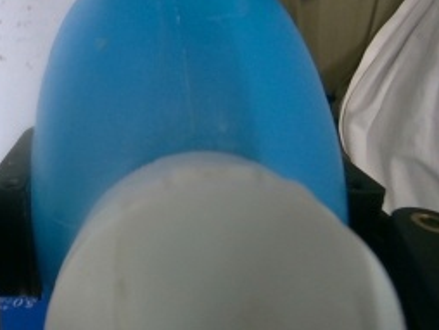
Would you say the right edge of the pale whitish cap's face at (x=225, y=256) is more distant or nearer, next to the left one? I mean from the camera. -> More distant.
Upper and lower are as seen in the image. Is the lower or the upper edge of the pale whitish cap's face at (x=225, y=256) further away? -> The upper edge.
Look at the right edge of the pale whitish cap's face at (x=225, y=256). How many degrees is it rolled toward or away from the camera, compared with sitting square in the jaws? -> 0 deg.
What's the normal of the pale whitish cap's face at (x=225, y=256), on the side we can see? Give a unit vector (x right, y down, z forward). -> (0.20, -0.43, -0.88)
